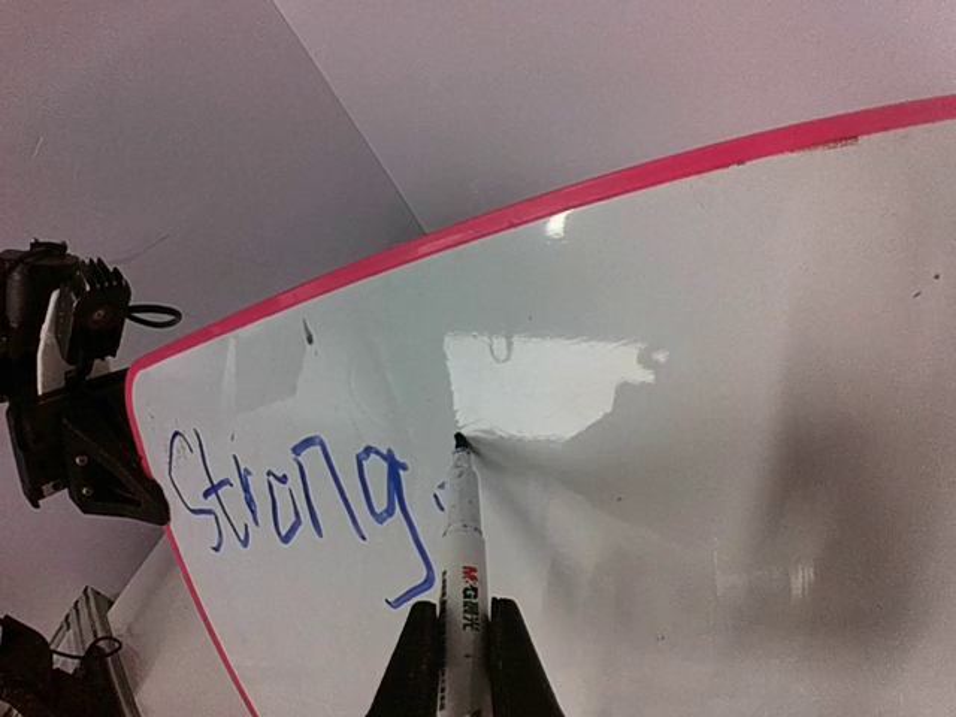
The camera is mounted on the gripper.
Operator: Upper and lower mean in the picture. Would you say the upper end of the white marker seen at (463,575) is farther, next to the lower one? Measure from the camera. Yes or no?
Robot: Yes.
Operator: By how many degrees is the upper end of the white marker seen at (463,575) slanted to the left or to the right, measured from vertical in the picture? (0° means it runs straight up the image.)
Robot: 1 degree left.
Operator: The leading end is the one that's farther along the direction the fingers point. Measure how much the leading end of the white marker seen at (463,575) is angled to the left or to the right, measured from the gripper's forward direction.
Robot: 1 degree left.
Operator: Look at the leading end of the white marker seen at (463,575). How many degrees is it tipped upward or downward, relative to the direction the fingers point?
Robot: 7 degrees down.
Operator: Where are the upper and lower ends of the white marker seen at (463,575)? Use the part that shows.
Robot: (461,433) and (467,716)
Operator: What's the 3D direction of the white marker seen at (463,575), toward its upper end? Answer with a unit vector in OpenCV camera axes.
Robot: x=-0.04, y=-0.34, z=0.94
